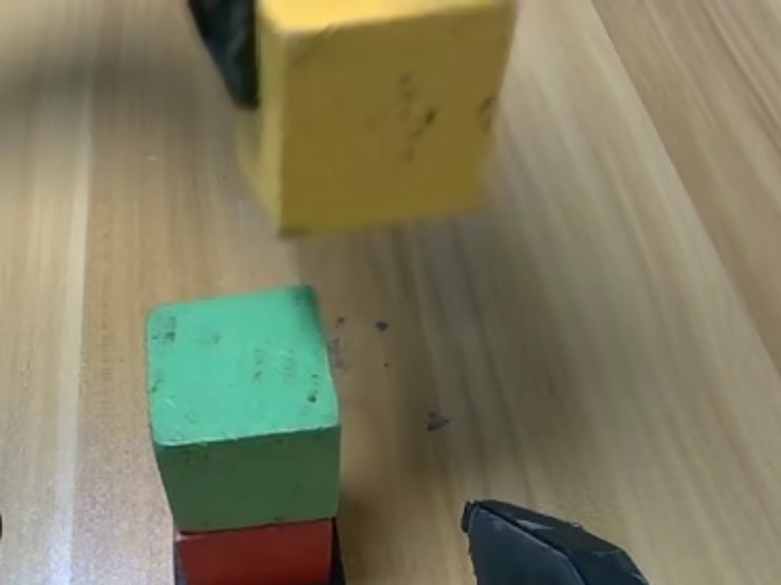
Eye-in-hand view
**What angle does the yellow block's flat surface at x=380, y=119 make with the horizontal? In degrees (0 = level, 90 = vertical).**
78°

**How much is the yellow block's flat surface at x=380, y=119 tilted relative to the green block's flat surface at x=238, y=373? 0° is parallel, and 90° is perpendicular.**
77°

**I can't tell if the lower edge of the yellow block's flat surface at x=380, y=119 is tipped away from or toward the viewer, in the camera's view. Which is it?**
away

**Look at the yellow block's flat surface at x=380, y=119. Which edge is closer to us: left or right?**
left

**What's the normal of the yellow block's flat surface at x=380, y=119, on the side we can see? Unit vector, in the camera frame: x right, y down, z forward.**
[0.31, 0.53, -0.79]

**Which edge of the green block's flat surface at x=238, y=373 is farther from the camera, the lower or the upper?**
upper

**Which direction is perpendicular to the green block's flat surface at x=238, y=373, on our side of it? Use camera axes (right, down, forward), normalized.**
[0.07, -0.69, -0.72]

